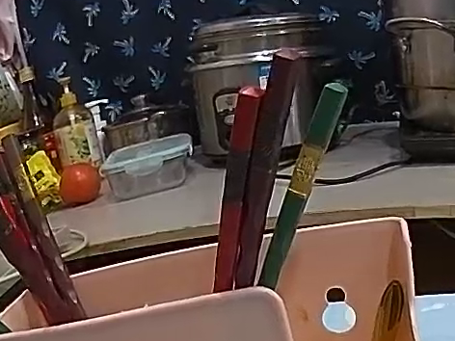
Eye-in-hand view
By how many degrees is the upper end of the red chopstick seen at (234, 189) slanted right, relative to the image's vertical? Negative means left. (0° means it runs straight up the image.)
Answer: 7
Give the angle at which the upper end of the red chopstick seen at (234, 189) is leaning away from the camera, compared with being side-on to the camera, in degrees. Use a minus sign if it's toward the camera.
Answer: -33
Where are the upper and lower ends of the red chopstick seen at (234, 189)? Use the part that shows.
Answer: (250, 86) and (223, 292)
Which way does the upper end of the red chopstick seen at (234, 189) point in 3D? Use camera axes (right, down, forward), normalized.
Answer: x=0.08, y=-0.86, z=-0.50
